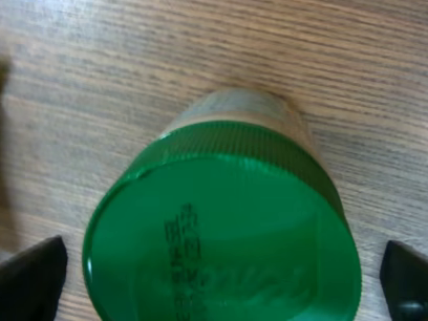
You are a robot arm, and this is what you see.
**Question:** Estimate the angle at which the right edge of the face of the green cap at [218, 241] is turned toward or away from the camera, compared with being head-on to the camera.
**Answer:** 8° toward

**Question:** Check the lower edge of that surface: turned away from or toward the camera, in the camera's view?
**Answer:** away

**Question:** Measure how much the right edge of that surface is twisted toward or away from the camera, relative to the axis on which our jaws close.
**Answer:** 5° toward

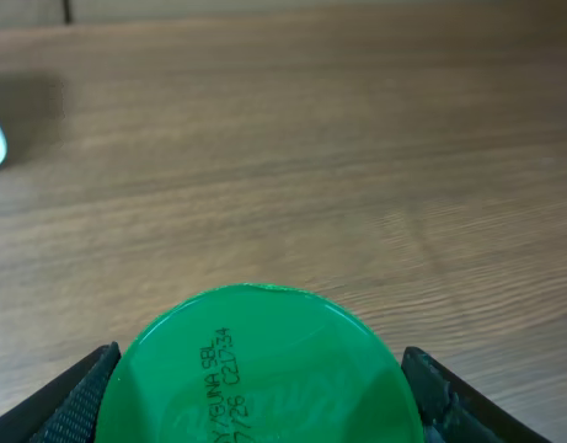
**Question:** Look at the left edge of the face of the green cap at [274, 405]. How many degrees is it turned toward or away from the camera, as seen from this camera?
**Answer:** 0°

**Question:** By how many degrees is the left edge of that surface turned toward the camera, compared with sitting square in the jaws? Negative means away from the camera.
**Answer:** -1

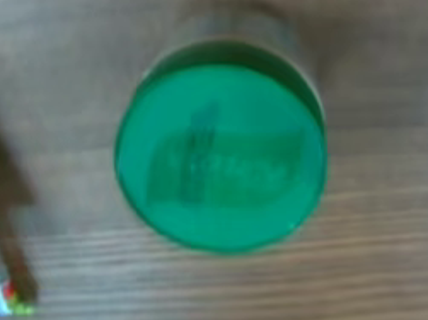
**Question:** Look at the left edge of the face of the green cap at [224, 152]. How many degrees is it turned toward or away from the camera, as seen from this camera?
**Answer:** 5° away

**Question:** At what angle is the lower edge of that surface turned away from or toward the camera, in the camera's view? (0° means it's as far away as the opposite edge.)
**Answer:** 26° away

